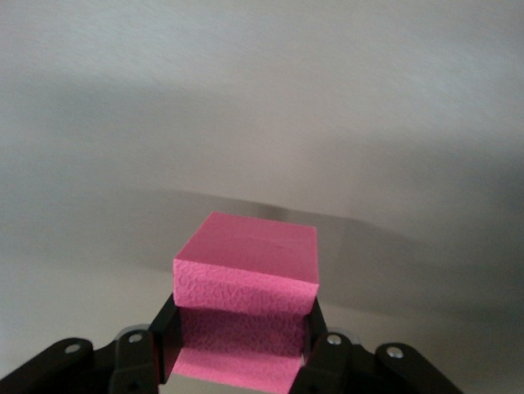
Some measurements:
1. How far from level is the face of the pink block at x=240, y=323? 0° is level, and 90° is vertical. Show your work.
Normal (right, down, forward): [-0.11, 0.32, -0.94]
Up: [-0.14, 0.30, -0.95]
Result: 2°
